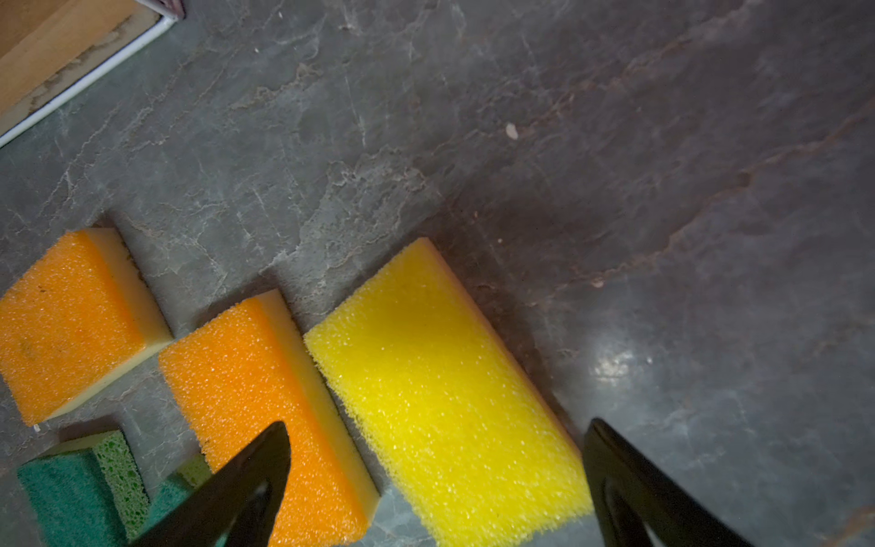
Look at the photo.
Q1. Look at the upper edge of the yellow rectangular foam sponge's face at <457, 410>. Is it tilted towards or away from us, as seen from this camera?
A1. Towards.

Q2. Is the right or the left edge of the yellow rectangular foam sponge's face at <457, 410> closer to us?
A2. Right.

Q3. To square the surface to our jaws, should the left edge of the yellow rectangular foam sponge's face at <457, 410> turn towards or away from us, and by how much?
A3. Turn it towards us by 15°.

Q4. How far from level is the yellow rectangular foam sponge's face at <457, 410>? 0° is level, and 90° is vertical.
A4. 1°.

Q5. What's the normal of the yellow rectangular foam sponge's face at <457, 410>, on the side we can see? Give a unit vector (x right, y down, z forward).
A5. (-0.22, 0.17, -0.96)

